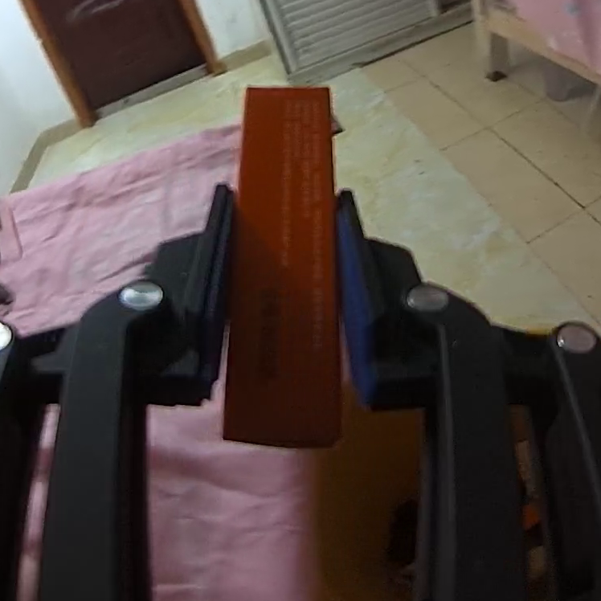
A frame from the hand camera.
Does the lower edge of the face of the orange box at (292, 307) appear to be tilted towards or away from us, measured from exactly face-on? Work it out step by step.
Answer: Normal (right, down, forward): x=0.03, y=-0.32, z=-0.95
Result: Towards.
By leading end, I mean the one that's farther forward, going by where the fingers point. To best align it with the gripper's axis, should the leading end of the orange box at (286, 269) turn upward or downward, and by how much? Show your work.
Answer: Ends: upper (284, 87); lower (287, 447)
Axis, lower to upper (right, down, forward): x=-0.02, y=-0.95, z=0.32
Fingers: x=-0.03, y=-0.63, z=0.77
Result: Turn it down by 32 deg.
